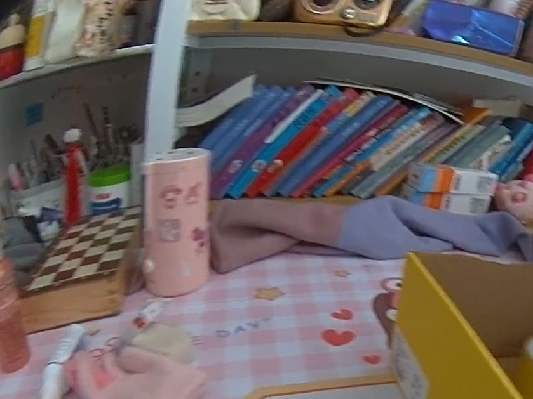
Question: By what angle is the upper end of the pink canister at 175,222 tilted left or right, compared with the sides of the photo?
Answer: Right by 1 degree

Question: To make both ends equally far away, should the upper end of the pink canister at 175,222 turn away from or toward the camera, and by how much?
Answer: Turn it away from the camera by 17 degrees

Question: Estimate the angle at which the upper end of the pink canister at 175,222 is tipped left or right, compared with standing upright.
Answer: Right by 2 degrees

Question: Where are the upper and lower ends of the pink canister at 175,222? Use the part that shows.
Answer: 178,149 and 177,295

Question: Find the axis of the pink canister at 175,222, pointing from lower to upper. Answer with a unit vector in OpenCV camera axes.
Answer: x=0.05, y=-0.97, z=-0.26

